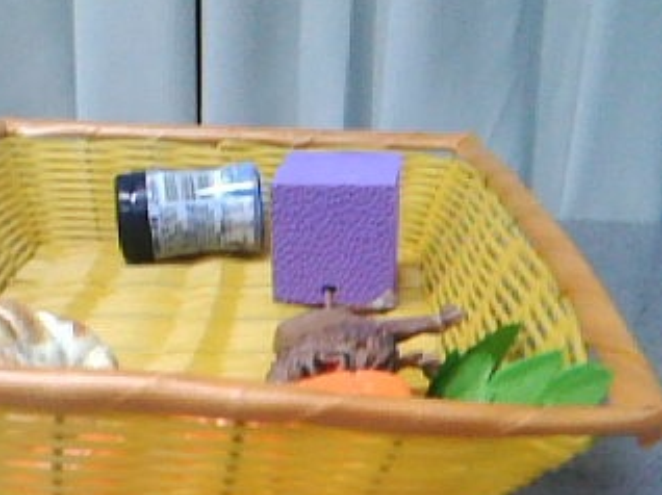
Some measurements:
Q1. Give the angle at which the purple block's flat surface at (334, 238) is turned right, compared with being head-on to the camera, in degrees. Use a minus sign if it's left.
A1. -5

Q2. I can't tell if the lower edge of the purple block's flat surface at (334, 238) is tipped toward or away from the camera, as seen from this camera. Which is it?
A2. away

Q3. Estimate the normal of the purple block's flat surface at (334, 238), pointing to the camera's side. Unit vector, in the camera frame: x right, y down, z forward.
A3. [-0.08, 0.31, -0.95]

